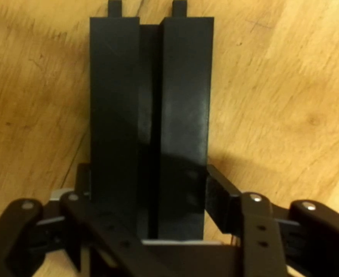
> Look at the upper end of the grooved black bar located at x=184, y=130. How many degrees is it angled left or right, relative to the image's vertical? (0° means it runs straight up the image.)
2 degrees right
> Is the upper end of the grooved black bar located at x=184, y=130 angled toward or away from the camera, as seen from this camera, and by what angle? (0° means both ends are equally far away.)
7 degrees toward
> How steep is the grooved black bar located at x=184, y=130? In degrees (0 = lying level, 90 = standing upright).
0 degrees
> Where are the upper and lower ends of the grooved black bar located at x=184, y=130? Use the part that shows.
x=188, y=15 and x=180, y=241
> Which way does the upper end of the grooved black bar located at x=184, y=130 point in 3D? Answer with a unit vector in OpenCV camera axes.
x=0.03, y=-0.99, z=-0.13
